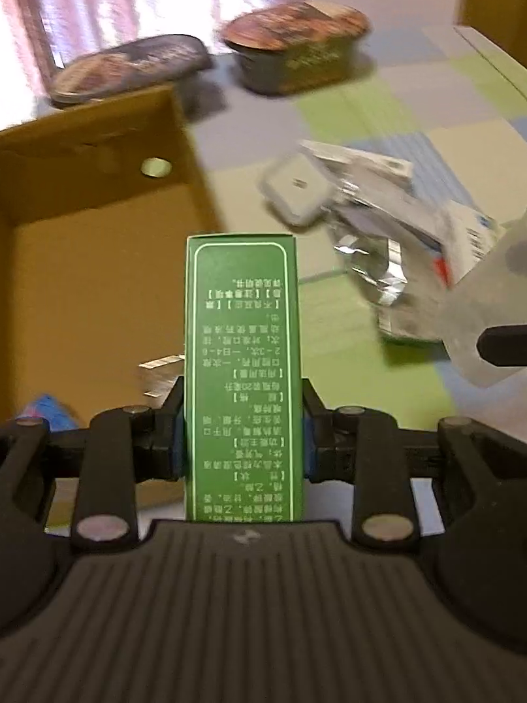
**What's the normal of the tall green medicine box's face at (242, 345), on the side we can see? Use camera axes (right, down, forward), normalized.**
x=0.05, y=-0.16, z=-0.99

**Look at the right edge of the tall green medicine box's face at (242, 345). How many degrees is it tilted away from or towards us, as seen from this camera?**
0°

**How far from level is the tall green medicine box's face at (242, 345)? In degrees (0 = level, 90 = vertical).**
19°

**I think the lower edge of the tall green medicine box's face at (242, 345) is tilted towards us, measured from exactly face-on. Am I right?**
yep

